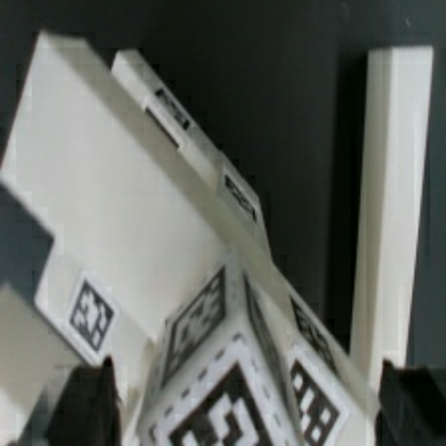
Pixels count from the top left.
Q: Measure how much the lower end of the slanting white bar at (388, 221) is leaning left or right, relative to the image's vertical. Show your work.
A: Ends: lower (375, 389); upper (402, 48)
Result: left by 5°
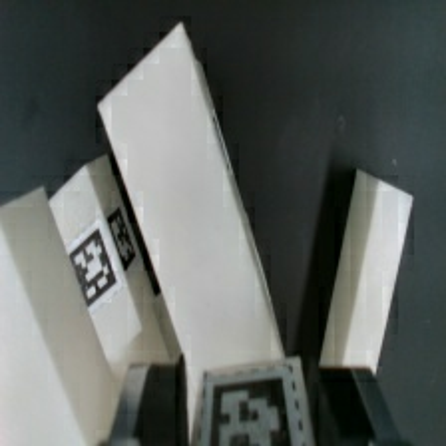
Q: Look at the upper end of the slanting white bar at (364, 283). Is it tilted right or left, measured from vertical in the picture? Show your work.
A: Ends: upper (385, 182); lower (343, 383)
Result: right
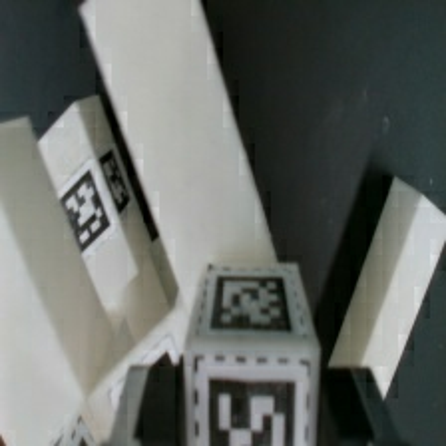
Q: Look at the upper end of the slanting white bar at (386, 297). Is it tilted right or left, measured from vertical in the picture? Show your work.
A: Ends: upper (425, 198); lower (349, 390)
Result: right
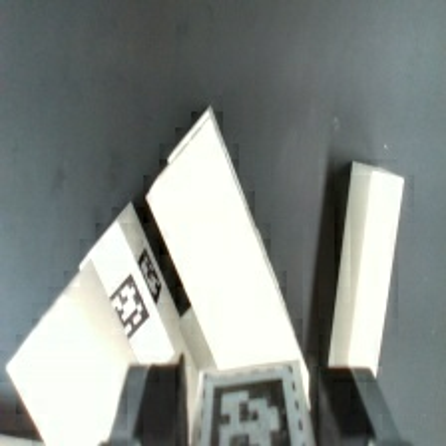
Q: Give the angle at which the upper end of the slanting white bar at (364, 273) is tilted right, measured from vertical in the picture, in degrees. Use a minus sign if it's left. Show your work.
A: Ends: upper (378, 168); lower (351, 379)
Result: 7
